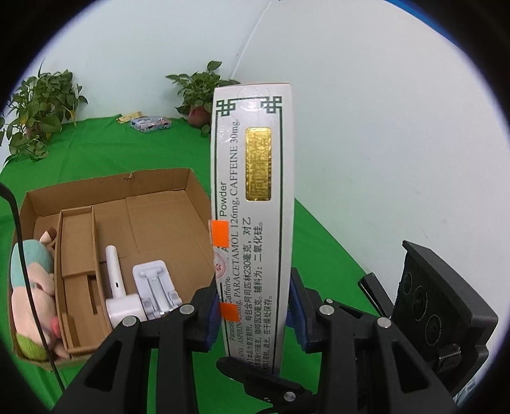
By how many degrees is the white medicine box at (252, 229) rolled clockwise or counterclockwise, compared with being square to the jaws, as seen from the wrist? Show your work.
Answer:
Ends: upper (253, 82); lower (254, 375)
Axis, lower to upper (right, down, forward): x=0.00, y=-0.99, z=-0.14
Fingers: x=0.00, y=-0.20, z=0.98
Result: 0°
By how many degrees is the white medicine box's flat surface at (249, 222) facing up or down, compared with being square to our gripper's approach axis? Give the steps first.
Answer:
Normal (right, down, forward): x=-0.13, y=0.14, z=-0.98
Fingers: x=0.00, y=-0.20, z=0.98
Result: 3° up
